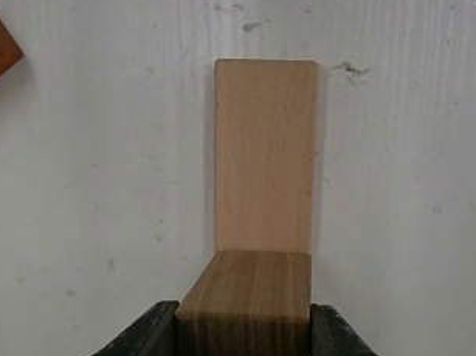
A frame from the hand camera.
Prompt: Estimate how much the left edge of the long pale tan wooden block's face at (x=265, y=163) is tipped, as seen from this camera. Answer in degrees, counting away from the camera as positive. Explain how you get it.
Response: Normal (right, down, forward): (-0.17, 0.10, -0.98)
Result: 7

